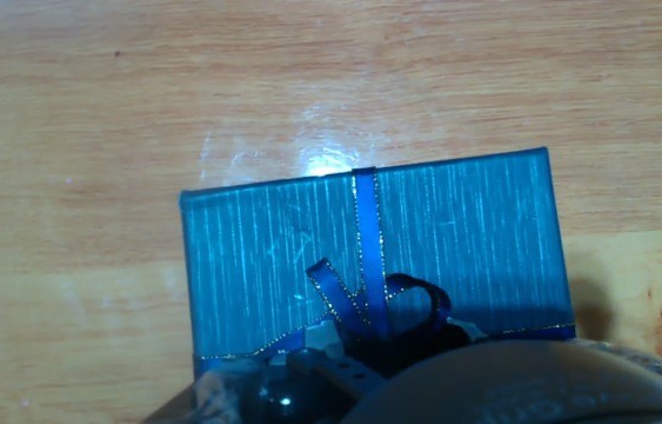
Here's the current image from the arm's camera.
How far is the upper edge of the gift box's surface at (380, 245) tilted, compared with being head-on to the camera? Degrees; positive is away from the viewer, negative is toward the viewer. 0
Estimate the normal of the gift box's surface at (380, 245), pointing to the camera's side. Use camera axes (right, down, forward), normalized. x=-0.03, y=-0.06, z=-1.00
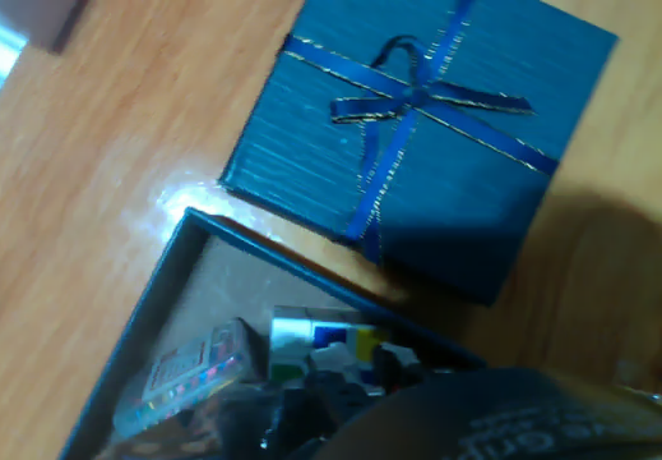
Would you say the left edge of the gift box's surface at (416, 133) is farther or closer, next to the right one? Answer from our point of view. closer
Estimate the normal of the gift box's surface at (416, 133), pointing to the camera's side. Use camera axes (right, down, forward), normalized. x=0.14, y=-0.05, z=-0.99
